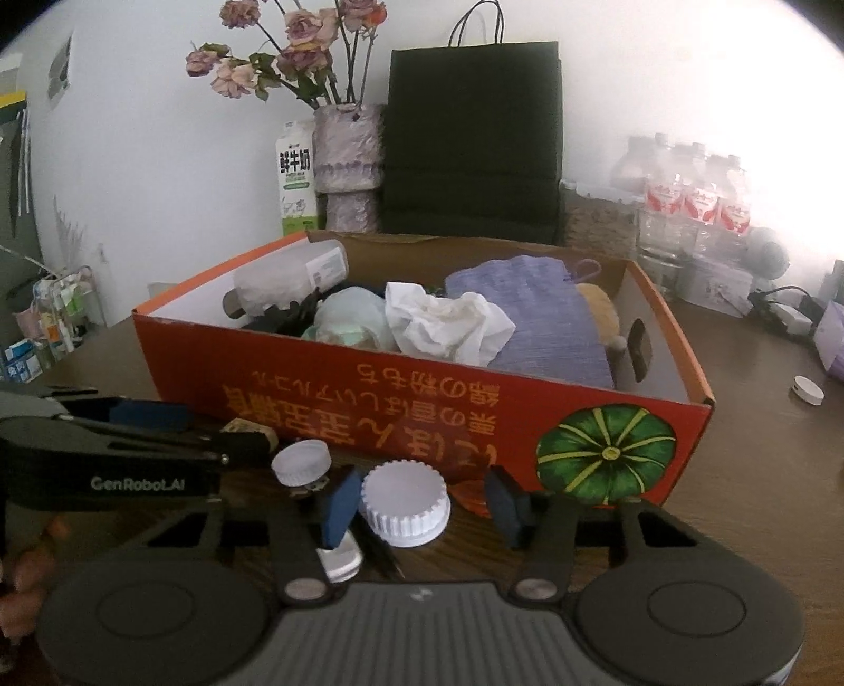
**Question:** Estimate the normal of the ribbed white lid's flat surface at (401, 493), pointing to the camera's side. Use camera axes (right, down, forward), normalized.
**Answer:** (-0.05, -0.88, -0.48)

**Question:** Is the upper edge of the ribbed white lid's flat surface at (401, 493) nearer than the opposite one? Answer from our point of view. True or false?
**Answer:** False

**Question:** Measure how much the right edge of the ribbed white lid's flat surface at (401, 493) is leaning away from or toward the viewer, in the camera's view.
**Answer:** 7° toward the viewer

